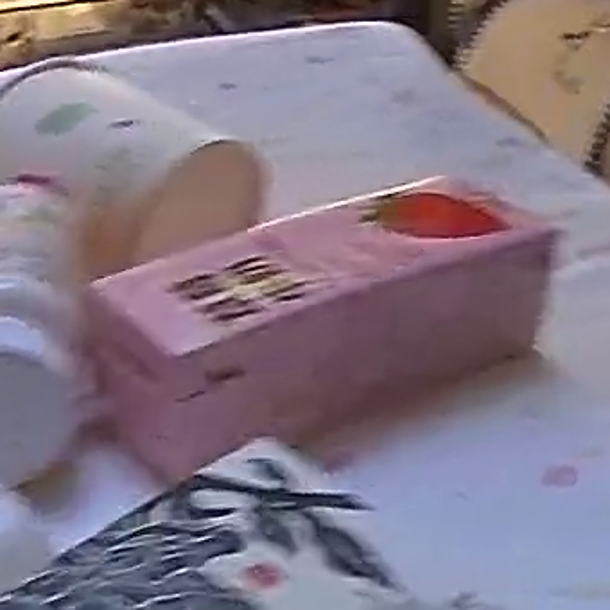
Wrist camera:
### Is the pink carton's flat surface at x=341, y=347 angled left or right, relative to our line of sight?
Right

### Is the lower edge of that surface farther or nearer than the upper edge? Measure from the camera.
Farther

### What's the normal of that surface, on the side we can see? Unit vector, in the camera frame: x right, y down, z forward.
(0.58, 0.35, -0.73)

